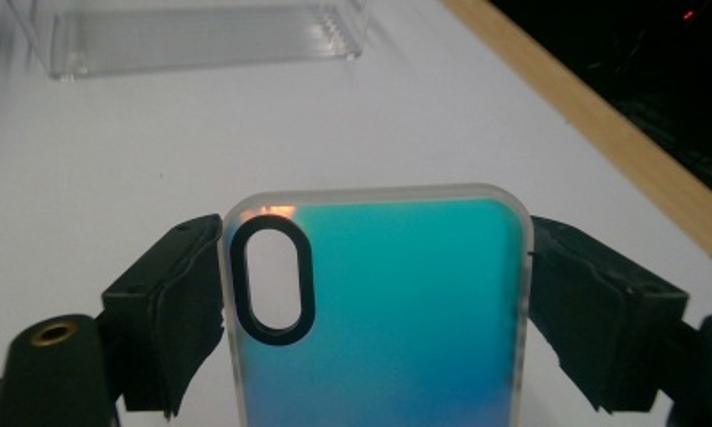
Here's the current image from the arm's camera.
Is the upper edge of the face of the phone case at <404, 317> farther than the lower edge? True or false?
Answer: false
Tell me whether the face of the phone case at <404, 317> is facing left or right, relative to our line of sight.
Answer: right
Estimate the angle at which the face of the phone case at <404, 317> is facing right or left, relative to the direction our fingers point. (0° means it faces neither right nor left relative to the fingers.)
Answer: right by 2 degrees
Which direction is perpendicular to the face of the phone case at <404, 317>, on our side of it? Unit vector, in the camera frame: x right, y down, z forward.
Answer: (0.09, 0.17, -0.98)
